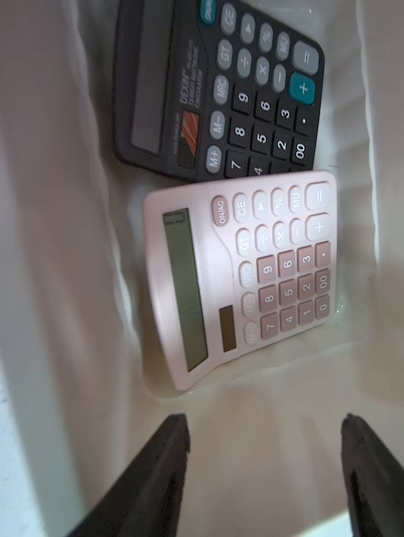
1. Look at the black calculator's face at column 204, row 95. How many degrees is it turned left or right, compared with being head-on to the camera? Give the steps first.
Normal (right, down, forward): x=0.22, y=0.16, z=-0.96
Result: 15° right
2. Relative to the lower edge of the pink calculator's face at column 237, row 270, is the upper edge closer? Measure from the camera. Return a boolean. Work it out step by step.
Normal (right, down, forward): x=0.35, y=0.21, z=-0.91
Result: true
